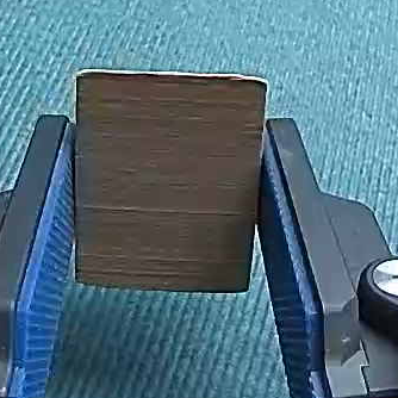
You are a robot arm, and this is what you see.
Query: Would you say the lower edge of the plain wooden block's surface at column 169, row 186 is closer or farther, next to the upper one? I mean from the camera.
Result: farther
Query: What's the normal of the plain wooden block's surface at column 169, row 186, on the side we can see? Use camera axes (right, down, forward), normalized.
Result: x=0.02, y=0.45, z=-0.89
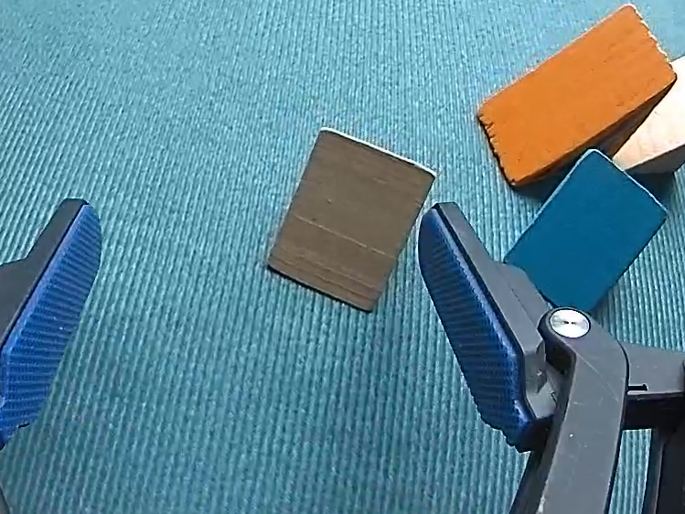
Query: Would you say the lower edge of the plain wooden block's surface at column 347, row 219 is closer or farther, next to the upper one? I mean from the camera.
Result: farther
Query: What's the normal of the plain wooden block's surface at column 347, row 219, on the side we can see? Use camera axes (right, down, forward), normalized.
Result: x=-0.17, y=0.34, z=-0.92
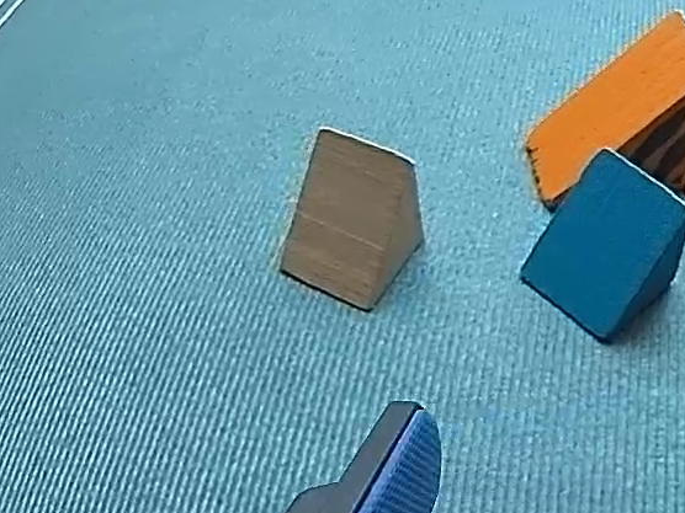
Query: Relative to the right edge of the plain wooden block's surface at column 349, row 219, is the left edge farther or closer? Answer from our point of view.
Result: farther
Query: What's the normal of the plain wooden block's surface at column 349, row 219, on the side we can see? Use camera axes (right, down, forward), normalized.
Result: x=-0.51, y=0.07, z=-0.86
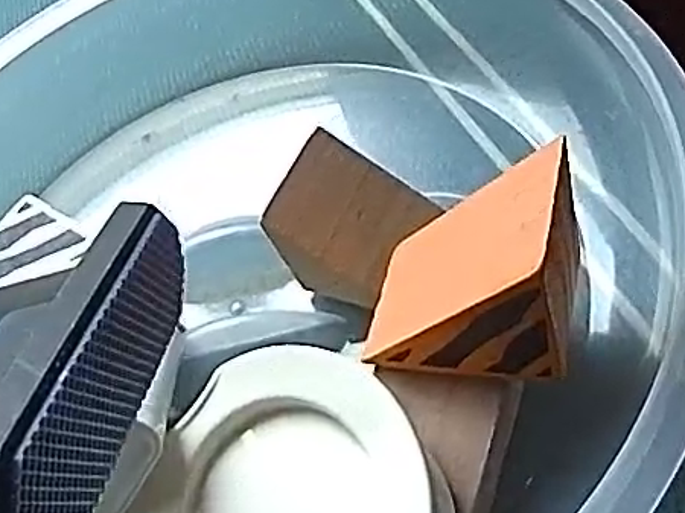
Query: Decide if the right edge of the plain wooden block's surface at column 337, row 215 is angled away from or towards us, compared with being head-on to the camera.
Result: away
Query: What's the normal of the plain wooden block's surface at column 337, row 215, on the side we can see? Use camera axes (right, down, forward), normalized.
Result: x=0.27, y=-0.27, z=-0.92
